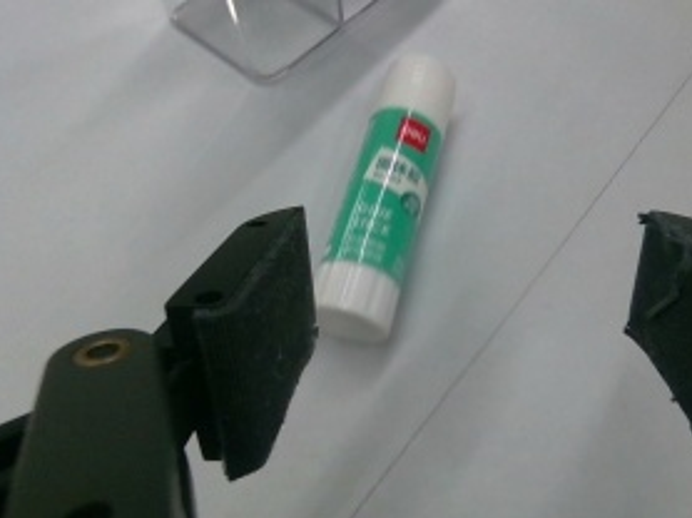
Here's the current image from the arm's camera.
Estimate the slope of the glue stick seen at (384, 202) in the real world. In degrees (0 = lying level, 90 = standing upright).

0 degrees

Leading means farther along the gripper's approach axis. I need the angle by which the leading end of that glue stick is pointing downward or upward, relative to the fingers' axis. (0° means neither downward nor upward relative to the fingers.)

Up by 48 degrees

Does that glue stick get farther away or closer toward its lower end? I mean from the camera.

Closer

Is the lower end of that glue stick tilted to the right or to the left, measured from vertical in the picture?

Left

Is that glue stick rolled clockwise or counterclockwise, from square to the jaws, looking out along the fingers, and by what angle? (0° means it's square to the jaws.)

CW by 16 degrees

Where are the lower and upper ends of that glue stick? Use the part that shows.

(342, 338) and (429, 57)

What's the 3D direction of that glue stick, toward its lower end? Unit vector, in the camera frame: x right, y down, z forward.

[-0.28, 0.86, -0.42]

